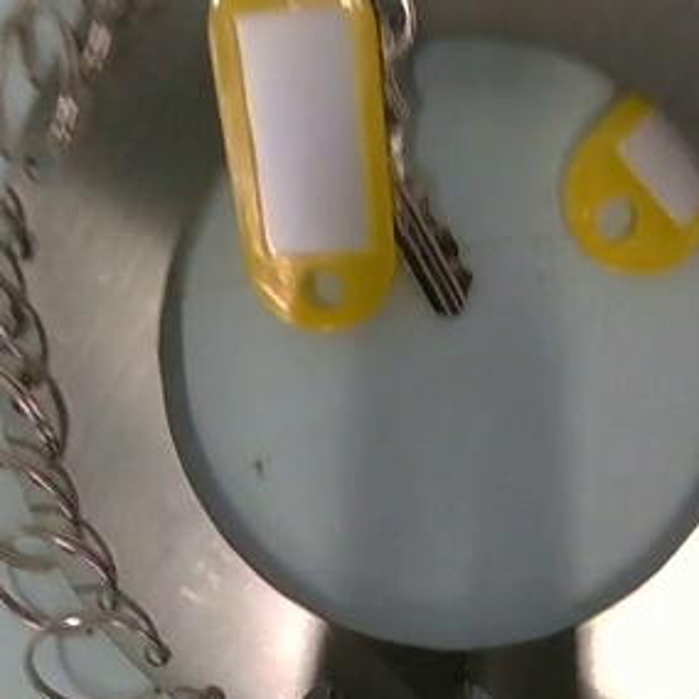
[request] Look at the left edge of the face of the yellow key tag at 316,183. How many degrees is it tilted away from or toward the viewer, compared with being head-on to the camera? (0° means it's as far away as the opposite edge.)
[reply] 4 deg away.
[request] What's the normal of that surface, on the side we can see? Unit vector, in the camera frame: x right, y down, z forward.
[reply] x=-0.03, y=0.13, z=-0.99
